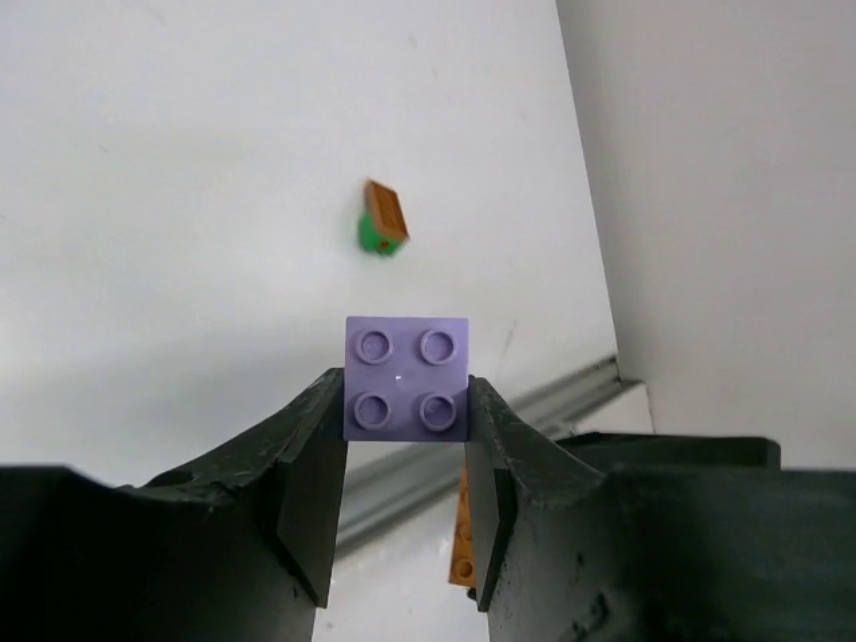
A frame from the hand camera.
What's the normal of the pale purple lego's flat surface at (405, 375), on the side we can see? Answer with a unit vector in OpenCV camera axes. [0.06, -0.14, -0.99]
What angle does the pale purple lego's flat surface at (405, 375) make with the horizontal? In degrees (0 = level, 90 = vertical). 37 degrees
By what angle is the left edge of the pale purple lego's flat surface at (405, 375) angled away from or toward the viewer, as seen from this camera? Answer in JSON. {"direction": "toward", "degrees": 1}
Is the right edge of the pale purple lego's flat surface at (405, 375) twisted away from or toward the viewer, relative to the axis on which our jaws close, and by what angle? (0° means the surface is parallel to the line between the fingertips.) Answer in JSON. {"direction": "away", "degrees": 4}
